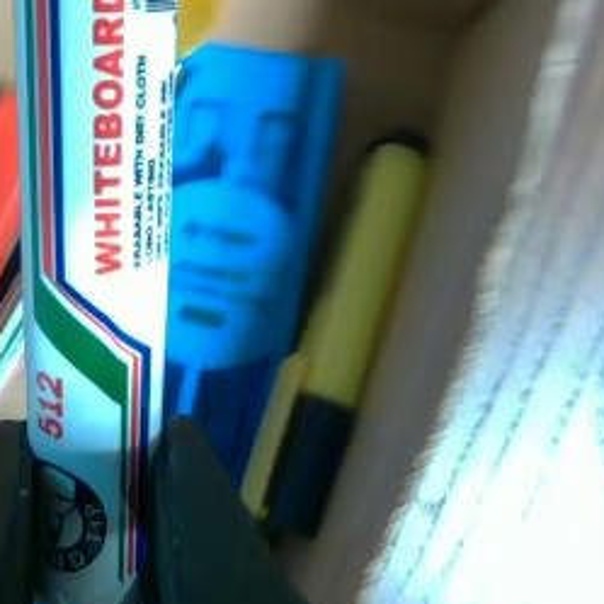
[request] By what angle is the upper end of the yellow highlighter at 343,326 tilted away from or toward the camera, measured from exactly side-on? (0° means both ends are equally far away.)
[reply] away from the camera by 15 degrees
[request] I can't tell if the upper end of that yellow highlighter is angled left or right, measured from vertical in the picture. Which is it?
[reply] right
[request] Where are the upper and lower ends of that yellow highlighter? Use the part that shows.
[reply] 413,133 and 270,522
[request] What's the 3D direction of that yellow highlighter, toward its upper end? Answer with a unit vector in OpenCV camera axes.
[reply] (0.35, -0.90, 0.25)
